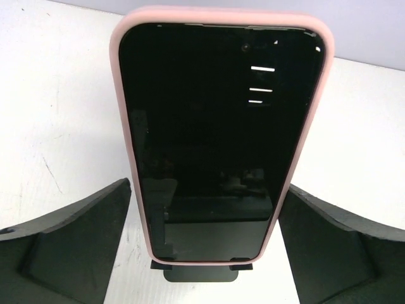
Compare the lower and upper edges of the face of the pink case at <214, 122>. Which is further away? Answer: lower
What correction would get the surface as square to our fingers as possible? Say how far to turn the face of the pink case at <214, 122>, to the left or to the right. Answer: 0 deg
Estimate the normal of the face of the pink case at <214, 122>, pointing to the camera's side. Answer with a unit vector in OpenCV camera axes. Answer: (-0.01, 0.62, -0.79)
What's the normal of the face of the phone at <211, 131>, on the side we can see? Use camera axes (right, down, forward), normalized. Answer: (-0.01, 0.62, -0.79)
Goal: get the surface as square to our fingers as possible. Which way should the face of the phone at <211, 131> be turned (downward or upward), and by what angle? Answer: turn it down by 12 deg
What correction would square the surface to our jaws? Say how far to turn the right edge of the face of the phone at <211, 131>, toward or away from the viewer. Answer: 0 deg
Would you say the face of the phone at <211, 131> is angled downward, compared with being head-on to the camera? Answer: yes
